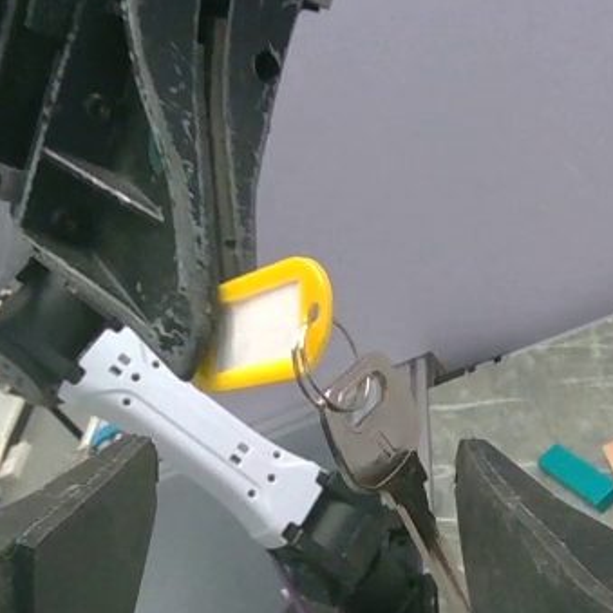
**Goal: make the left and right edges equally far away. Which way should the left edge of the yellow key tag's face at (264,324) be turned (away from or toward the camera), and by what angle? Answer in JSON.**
{"turn": "toward", "degrees": 54}

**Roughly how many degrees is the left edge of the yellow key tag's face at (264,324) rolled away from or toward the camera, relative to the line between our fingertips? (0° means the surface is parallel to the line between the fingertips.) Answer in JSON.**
{"direction": "away", "degrees": 48}

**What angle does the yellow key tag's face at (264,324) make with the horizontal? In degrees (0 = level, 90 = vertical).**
35 degrees

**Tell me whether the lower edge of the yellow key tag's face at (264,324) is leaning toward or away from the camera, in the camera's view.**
toward

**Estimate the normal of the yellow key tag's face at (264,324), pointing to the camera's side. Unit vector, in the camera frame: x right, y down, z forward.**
x=-0.76, y=-0.18, z=-0.62

